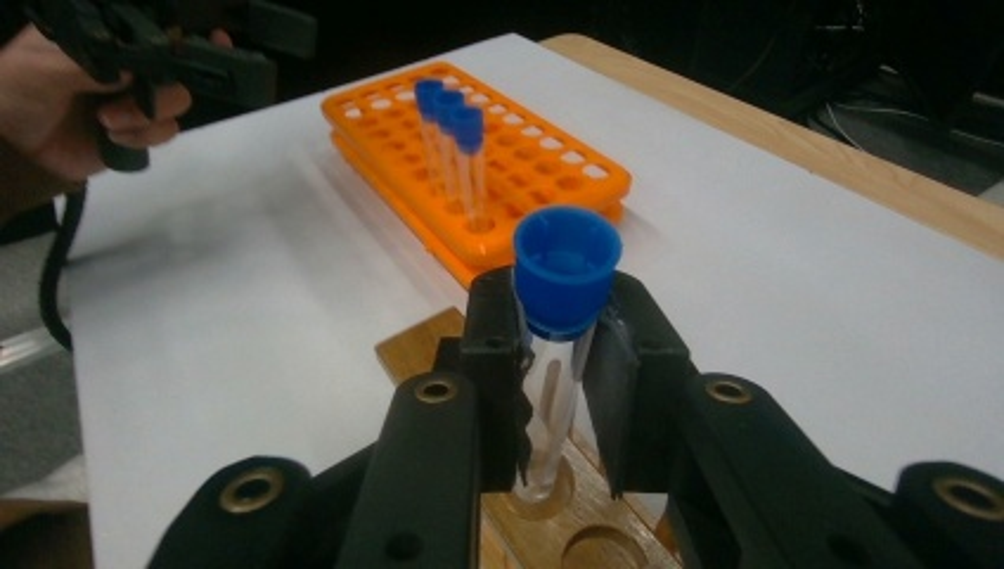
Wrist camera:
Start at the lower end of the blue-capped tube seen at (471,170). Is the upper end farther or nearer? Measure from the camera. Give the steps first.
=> Ends: upper (466,107); lower (476,231)
Axis, lower to upper (right, down, forward): (-0.01, -0.62, -0.79)
Result: Nearer.
